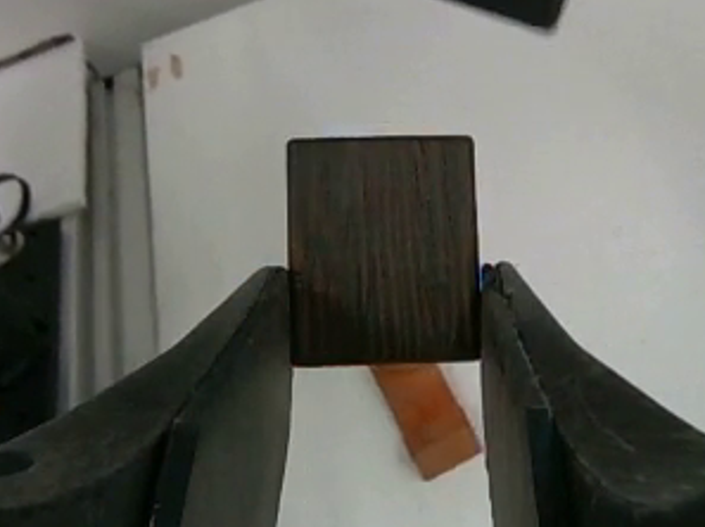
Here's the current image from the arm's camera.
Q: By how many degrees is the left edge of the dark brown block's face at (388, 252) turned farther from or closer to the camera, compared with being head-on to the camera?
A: 4 degrees farther.
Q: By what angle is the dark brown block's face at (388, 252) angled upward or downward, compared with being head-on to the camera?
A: 2 degrees up.
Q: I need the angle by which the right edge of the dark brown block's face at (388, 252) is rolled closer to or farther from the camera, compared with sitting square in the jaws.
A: 1 degree closer.
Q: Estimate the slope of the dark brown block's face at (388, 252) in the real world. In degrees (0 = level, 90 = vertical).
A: 38 degrees.
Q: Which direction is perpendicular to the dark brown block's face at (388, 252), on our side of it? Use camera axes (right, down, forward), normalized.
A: x=-0.10, y=-0.02, z=-0.99
